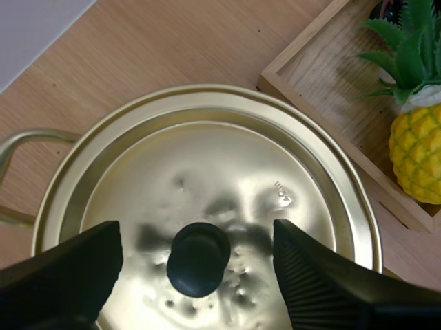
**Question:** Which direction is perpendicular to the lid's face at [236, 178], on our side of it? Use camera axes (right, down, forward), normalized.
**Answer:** (-0.04, -0.15, -0.99)

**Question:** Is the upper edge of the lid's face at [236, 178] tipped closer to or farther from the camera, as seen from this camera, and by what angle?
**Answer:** 6° farther from the camera

